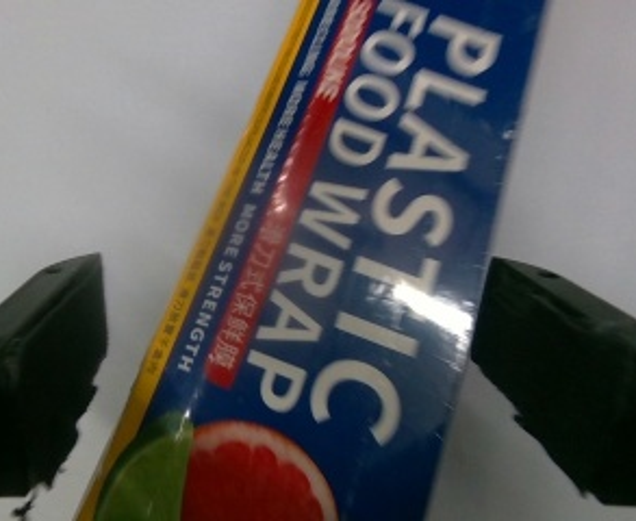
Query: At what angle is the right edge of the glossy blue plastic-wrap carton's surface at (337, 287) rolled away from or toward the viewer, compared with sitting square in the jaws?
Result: 3° toward
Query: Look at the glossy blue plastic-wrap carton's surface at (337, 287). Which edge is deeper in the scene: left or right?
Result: Right
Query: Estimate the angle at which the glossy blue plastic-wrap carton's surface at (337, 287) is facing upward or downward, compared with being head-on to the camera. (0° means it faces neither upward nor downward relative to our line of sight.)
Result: 14° up
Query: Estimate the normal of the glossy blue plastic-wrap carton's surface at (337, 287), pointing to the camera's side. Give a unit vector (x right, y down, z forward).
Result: x=0.10, y=-0.29, z=-0.95
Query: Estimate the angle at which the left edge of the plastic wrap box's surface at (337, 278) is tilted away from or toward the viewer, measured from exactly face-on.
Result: 8° toward
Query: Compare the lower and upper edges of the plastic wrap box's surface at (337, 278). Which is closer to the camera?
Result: Lower
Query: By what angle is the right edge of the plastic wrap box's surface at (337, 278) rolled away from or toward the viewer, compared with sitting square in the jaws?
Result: 3° toward
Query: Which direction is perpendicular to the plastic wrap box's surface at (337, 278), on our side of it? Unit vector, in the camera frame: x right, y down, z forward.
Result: x=0.10, y=-0.29, z=-0.95
